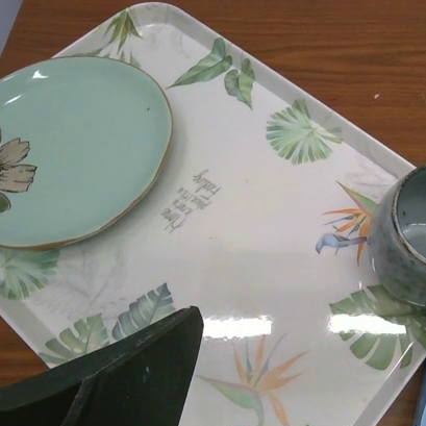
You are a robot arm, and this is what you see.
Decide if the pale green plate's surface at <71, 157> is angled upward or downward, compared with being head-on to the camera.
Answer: Up.
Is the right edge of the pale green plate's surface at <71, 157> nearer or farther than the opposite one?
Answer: Nearer.
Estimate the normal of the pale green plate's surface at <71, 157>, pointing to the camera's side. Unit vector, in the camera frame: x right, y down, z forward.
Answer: (-0.27, -0.43, -0.86)
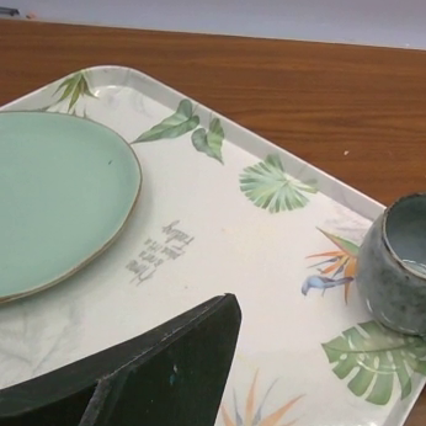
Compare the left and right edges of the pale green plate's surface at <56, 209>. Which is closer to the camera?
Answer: Right.
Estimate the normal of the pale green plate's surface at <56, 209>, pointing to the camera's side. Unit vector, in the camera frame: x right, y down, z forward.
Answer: (-0.17, -0.61, -0.78)
